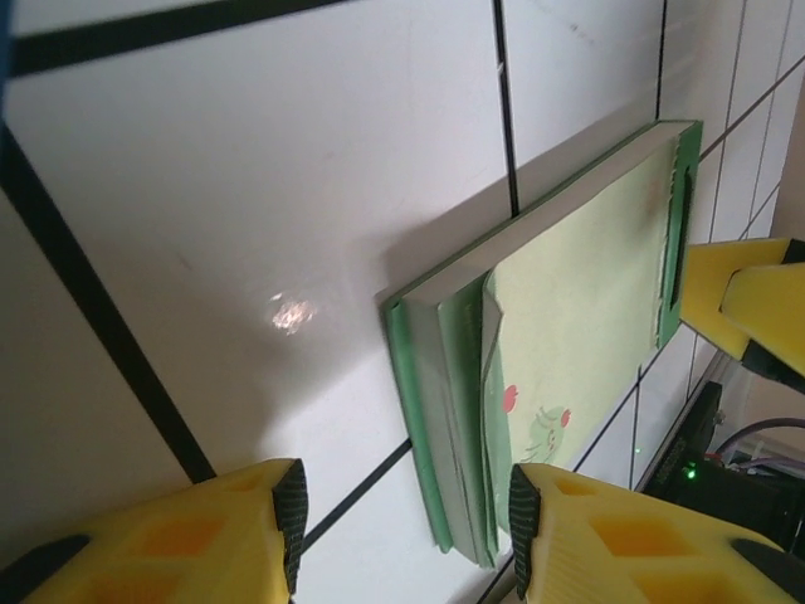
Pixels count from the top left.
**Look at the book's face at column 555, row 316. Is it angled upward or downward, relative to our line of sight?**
Down

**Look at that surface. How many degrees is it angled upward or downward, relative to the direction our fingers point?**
Up by 6 degrees

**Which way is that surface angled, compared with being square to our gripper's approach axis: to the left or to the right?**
Right

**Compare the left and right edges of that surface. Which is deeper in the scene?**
Right

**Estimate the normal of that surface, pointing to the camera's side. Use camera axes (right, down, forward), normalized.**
[0.70, 0.24, -0.67]

